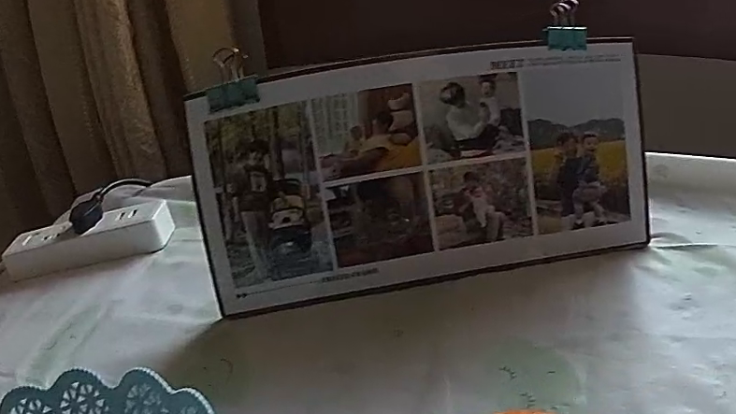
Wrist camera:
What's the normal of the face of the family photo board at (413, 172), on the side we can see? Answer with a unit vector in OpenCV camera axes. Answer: (0.00, 0.13, -0.99)
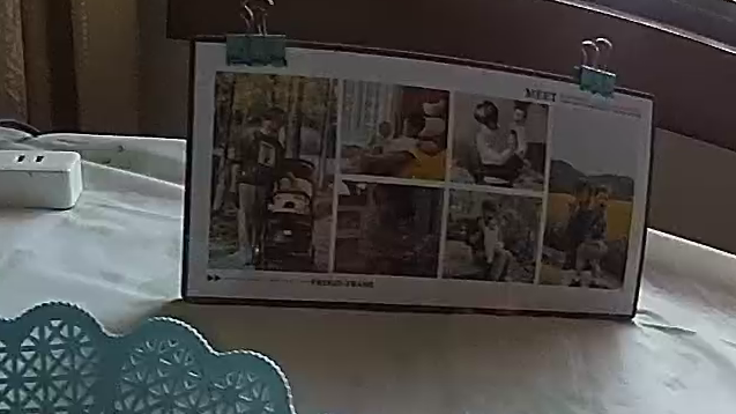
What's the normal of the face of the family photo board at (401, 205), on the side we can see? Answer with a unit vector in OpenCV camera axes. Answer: (0.26, 0.09, -0.96)
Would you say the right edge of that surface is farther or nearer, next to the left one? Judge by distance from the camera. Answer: Farther
